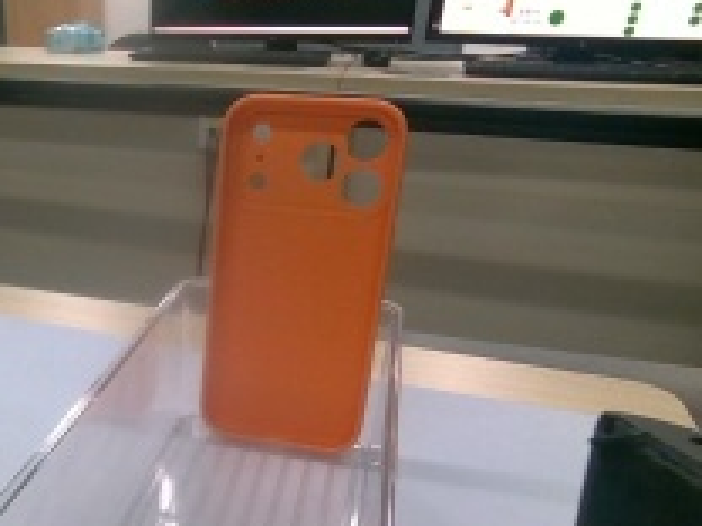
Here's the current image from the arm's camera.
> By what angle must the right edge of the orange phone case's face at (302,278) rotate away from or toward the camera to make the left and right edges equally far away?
Turn it away from the camera by 4 degrees
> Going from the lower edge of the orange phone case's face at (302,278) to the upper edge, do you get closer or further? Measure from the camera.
Closer
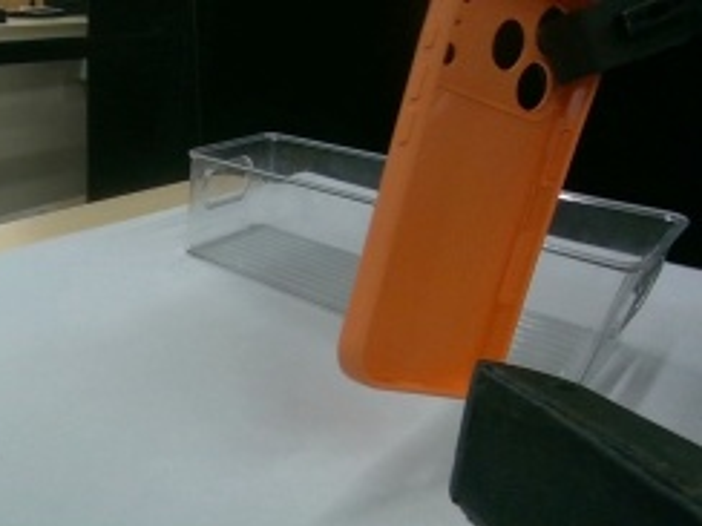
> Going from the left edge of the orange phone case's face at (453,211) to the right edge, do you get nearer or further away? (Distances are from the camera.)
Further away
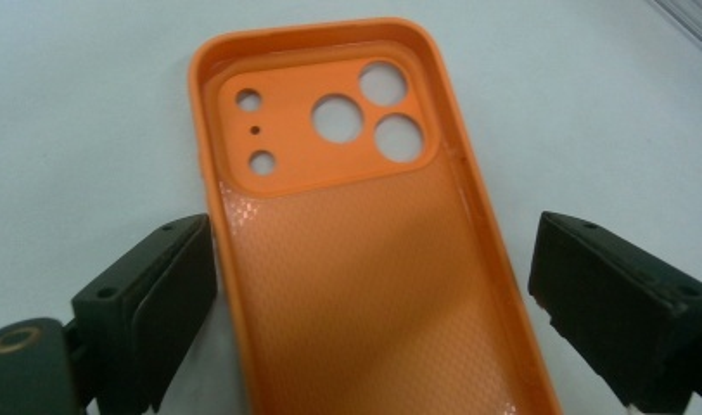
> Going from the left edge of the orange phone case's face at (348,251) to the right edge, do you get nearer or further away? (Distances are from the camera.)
Further away
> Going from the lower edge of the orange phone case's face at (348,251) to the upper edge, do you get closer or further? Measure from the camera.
Further
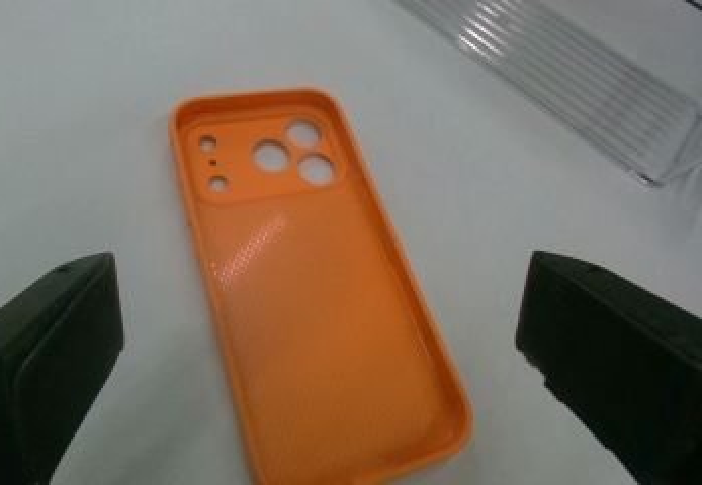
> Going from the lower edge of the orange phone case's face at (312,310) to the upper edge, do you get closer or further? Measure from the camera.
Further
